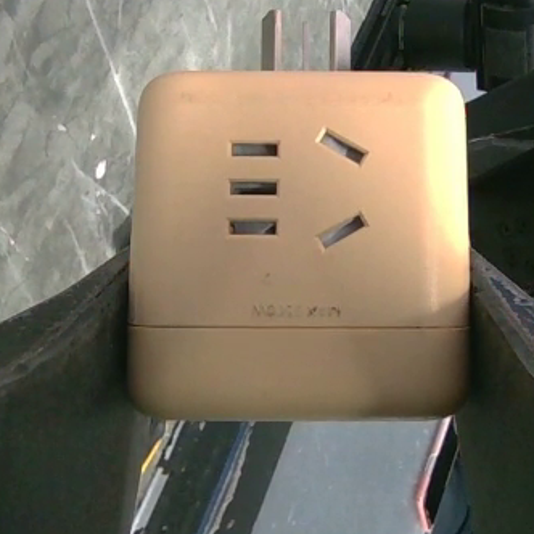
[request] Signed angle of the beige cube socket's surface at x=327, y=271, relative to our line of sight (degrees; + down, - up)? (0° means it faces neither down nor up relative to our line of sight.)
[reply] 3
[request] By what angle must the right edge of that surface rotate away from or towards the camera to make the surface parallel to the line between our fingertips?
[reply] Turn it towards the camera by 1°
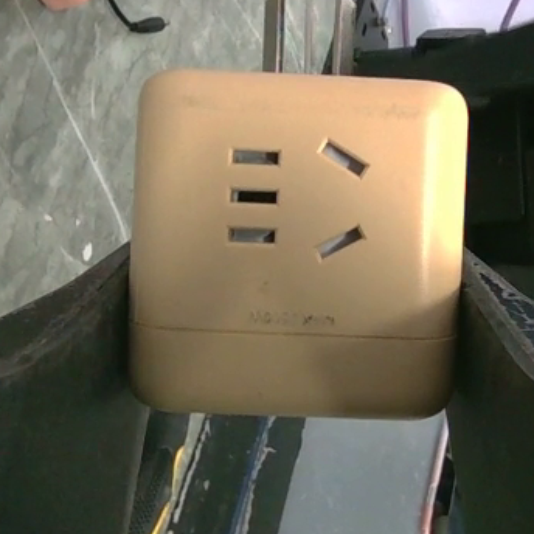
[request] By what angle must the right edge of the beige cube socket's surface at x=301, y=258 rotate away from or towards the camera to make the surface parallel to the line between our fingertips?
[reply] Turn it towards the camera by 1°
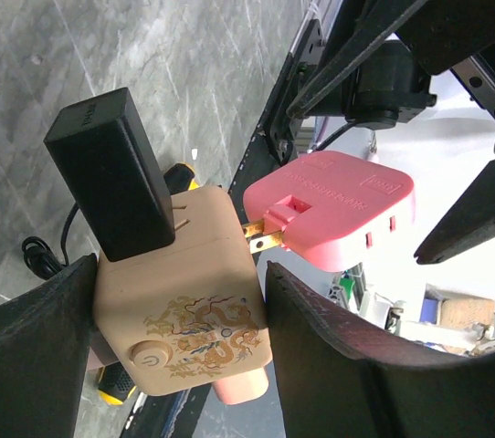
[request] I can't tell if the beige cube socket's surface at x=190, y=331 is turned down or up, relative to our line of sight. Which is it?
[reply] Down
